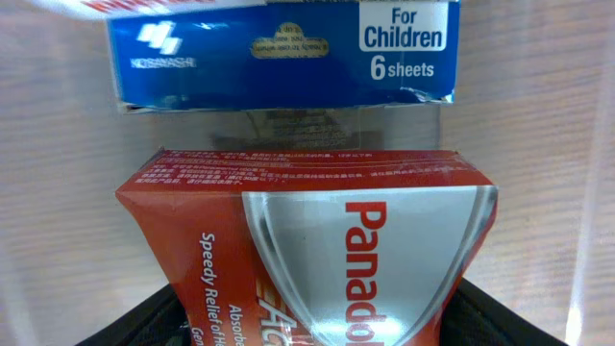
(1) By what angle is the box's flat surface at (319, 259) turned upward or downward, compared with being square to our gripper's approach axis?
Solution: up by 6°
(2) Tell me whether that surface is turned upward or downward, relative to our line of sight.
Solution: down
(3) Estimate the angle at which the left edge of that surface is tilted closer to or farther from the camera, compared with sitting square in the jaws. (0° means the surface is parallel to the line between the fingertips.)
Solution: 0°
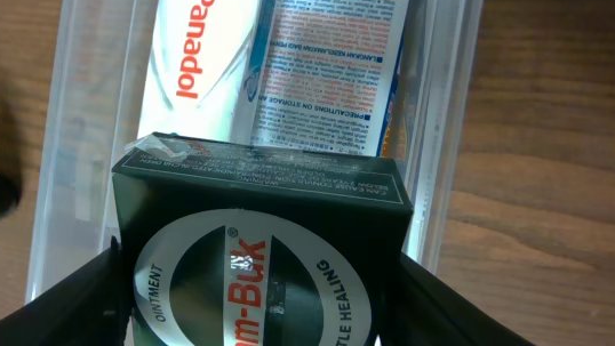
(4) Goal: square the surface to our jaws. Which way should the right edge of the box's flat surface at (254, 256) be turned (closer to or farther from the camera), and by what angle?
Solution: turn it farther from the camera by 9°
